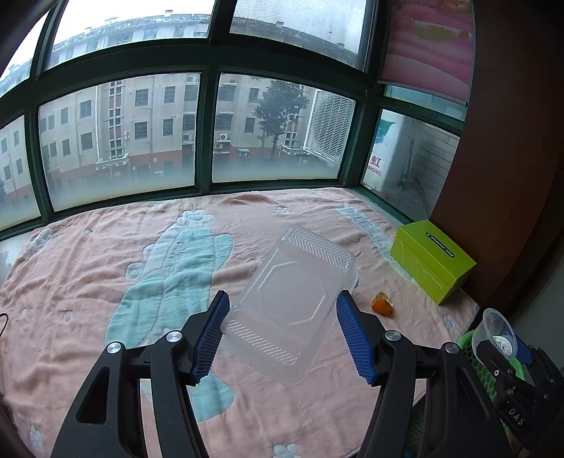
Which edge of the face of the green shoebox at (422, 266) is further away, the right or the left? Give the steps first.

Normal (right, down, forward): (-0.94, 0.17, -0.30)
Result: Left

